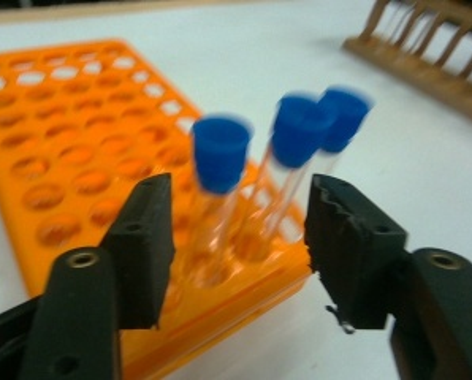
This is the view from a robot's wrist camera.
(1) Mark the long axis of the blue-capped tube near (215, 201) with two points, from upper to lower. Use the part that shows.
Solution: (226, 117) and (204, 287)
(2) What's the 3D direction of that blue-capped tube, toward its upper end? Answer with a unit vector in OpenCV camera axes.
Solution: x=0.13, y=-0.69, z=-0.71
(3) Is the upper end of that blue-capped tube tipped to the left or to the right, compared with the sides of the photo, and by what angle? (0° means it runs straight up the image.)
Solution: 7° to the right
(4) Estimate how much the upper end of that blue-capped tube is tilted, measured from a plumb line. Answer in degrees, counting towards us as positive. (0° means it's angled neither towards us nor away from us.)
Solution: 1
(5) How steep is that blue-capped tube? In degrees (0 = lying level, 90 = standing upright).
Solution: 87°
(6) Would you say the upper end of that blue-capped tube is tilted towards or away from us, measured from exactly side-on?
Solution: towards us
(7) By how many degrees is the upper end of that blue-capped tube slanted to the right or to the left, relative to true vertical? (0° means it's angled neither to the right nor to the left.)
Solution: 3° to the left
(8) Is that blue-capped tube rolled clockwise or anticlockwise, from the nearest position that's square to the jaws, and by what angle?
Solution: 5° clockwise
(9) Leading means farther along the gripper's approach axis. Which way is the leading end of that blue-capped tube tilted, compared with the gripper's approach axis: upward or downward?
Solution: downward
